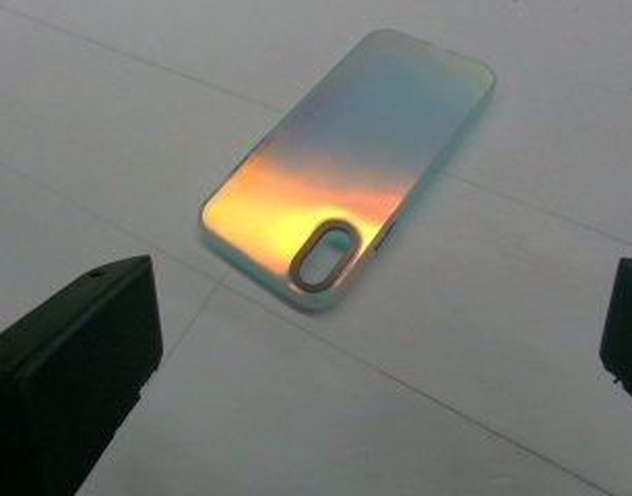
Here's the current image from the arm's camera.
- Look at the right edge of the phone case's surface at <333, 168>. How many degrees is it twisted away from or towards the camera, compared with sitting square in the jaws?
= Towards by 5 degrees.
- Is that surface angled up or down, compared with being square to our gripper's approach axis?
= Up.
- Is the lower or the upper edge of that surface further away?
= Upper.
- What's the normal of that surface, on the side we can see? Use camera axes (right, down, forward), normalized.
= (-0.12, -0.45, -0.88)
